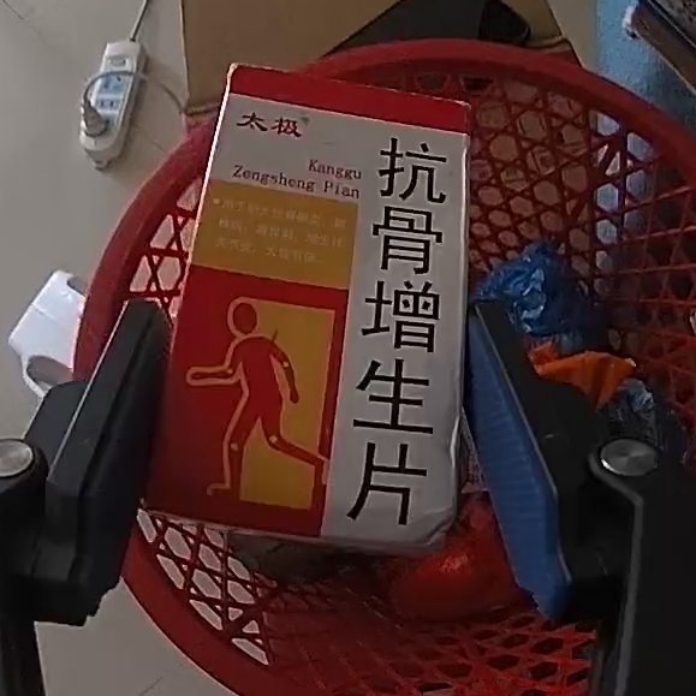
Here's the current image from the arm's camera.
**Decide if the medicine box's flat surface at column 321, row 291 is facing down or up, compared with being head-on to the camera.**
Up

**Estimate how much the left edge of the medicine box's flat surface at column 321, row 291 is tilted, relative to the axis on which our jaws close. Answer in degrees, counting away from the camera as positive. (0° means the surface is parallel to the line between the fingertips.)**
-3

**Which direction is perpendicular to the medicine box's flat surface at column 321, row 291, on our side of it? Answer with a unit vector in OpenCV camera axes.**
(0.12, -0.29, -0.95)

